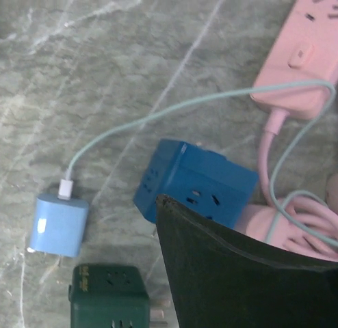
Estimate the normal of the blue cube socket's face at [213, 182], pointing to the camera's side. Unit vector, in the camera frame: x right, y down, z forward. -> [0.27, 0.11, -0.96]
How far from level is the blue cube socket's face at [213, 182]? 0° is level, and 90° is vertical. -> 0 degrees
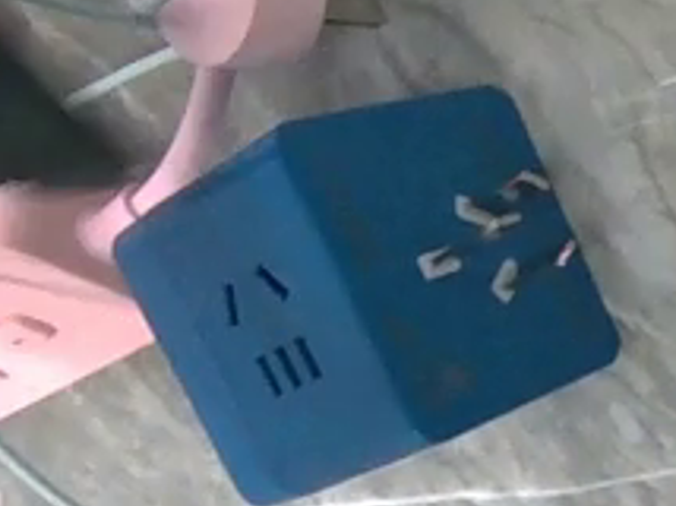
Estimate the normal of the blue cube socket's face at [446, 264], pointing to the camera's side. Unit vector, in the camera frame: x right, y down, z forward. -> [0.55, -0.34, -0.77]
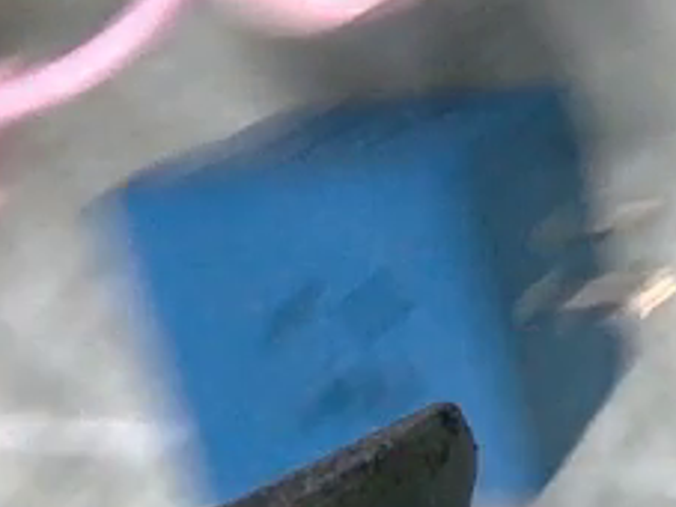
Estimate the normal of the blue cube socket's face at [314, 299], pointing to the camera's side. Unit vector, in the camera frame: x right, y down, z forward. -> [-0.44, 0.31, -0.84]
